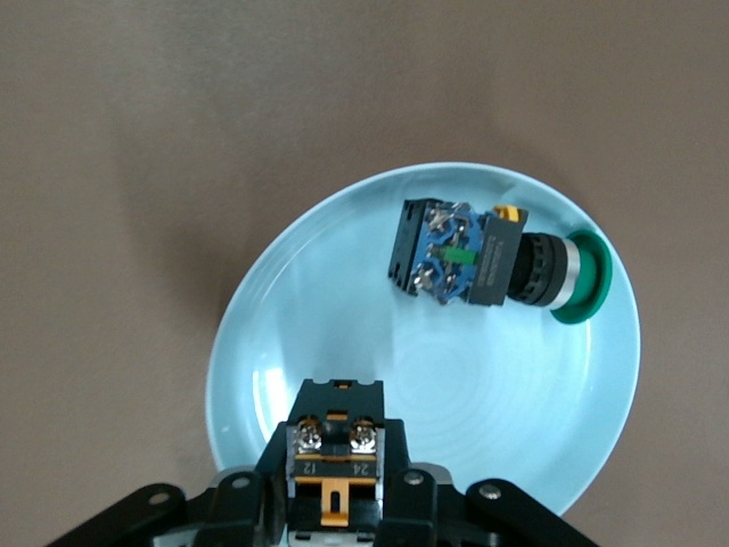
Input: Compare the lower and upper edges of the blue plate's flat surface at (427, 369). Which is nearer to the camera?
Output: the upper edge
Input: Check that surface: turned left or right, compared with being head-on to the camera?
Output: right
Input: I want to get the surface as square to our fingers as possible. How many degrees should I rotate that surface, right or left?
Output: turn it left by 11°
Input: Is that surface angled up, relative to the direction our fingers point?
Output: no
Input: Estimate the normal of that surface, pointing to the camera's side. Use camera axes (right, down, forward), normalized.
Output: x=0.18, y=0.24, z=-0.95
